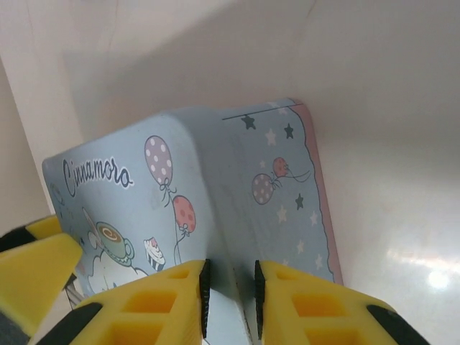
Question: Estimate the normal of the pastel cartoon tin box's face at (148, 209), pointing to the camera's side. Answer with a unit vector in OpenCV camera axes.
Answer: x=-0.66, y=0.26, z=-0.71

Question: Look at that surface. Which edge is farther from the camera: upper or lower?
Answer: Lower

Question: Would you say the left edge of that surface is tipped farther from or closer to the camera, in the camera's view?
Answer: Farther

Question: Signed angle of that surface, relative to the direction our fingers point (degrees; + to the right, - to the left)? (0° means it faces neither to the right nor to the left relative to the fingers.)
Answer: -41

